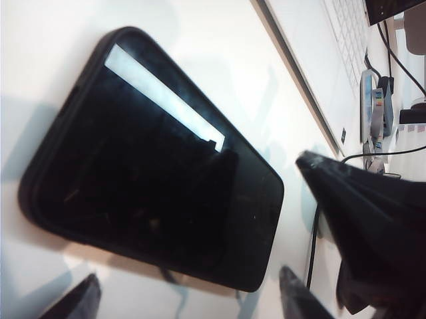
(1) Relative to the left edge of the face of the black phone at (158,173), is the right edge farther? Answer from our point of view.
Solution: Yes.
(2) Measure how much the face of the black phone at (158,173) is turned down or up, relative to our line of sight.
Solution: 7 degrees down.
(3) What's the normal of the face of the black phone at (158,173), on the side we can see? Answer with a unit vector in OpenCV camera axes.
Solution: x=0.79, y=0.06, z=-0.62
